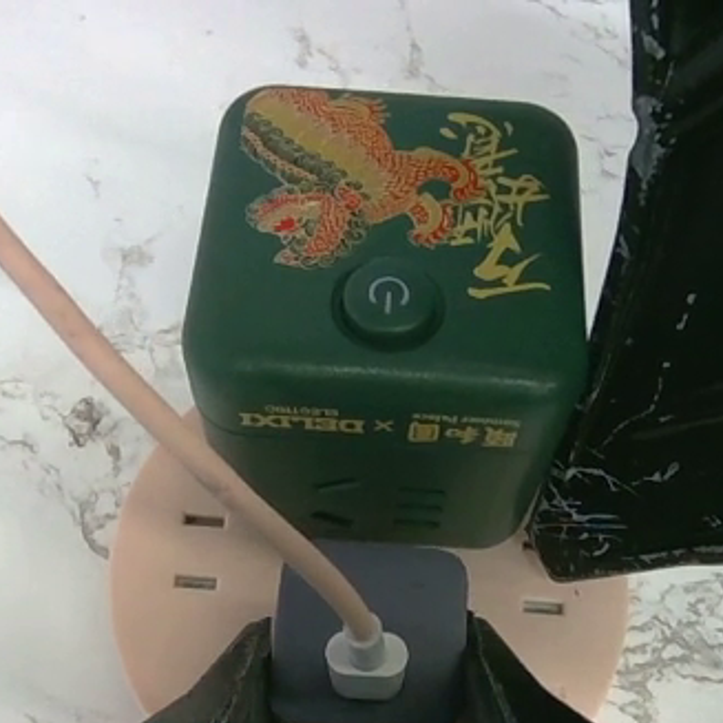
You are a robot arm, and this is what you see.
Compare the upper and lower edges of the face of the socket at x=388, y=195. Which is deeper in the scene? The upper edge.
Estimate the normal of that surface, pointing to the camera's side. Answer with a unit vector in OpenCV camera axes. x=0.01, y=-0.56, z=-0.83
